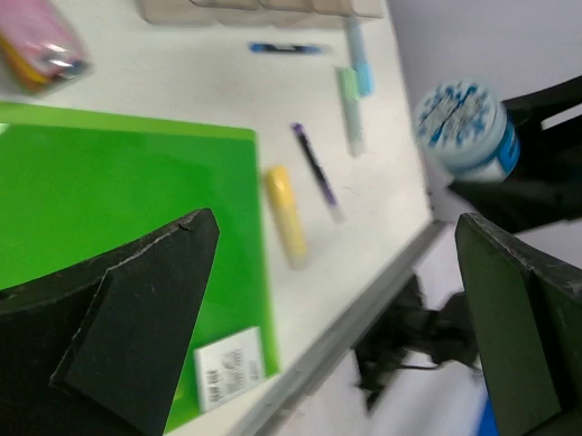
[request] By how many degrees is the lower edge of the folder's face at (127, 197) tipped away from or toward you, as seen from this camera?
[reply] 3 degrees toward
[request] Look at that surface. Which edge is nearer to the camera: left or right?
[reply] Left
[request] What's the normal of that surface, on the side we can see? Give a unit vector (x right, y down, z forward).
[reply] (0.75, -0.03, -0.66)
